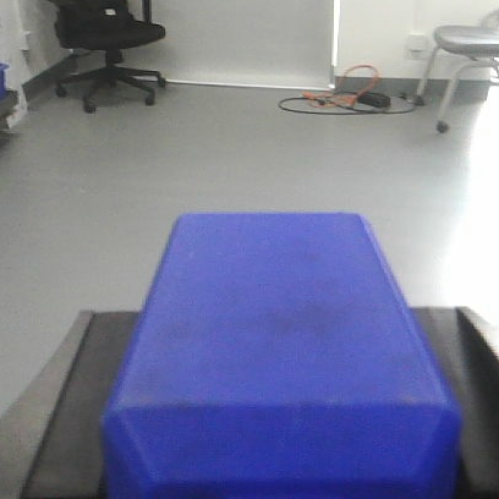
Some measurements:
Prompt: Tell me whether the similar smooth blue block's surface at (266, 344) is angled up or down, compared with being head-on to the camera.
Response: up

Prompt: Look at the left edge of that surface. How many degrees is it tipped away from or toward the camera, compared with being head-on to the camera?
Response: 3° away

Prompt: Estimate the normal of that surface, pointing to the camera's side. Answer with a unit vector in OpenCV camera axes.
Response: (-0.05, -0.86, -0.51)

